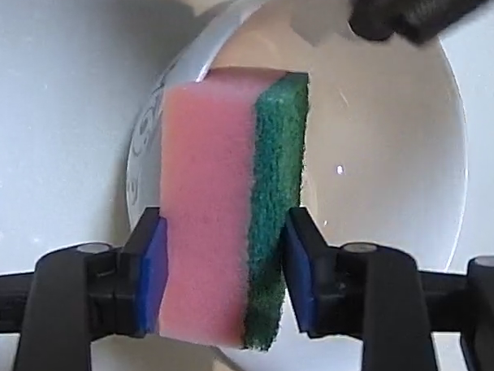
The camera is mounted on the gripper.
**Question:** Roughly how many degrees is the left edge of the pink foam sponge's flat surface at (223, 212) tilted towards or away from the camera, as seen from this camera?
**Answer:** 10 degrees away

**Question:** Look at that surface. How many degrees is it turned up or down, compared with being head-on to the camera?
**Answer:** 15 degrees down

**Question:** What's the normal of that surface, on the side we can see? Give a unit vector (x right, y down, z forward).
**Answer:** [-0.12, 0.22, -0.97]

